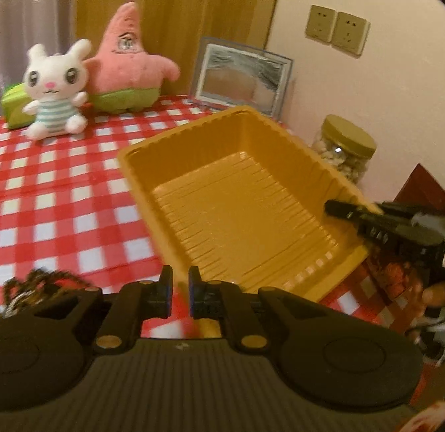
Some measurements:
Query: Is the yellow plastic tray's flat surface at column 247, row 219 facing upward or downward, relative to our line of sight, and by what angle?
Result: 35 degrees upward
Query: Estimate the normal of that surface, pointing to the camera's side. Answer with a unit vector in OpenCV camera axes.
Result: (-0.01, -0.59, -0.81)
